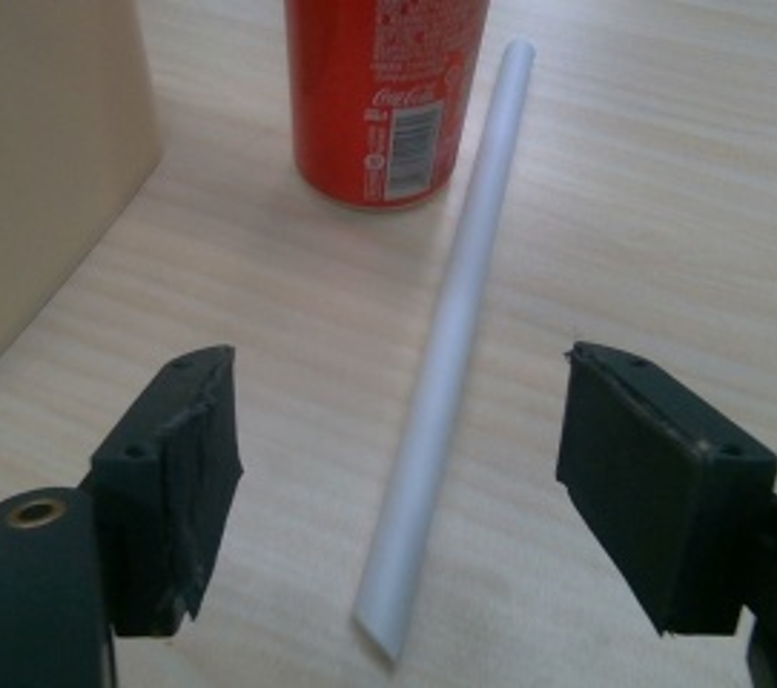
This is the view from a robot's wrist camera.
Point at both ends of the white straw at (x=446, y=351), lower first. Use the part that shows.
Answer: (x=374, y=655) and (x=519, y=41)
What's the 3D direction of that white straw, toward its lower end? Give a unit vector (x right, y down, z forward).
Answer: (-0.24, 0.81, -0.54)
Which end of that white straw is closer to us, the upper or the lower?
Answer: Lower
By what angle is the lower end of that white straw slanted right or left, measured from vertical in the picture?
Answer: 13° left
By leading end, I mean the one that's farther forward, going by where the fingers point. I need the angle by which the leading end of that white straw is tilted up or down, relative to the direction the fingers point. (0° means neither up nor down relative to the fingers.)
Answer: 40° up
